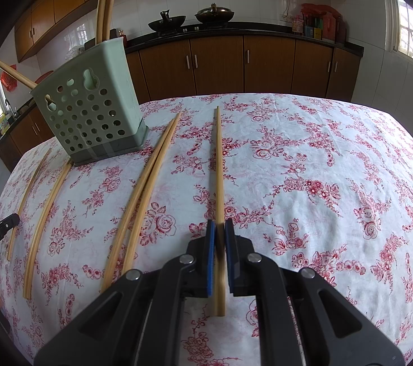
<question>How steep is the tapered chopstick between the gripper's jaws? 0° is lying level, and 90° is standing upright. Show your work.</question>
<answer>Ends: lower (220, 316); upper (219, 106)
Axis, upper to lower (right, down, forward): [-0.04, 0.78, -0.63]
Up: [-0.11, -0.64, -0.76]
Result: 1 degree</answer>
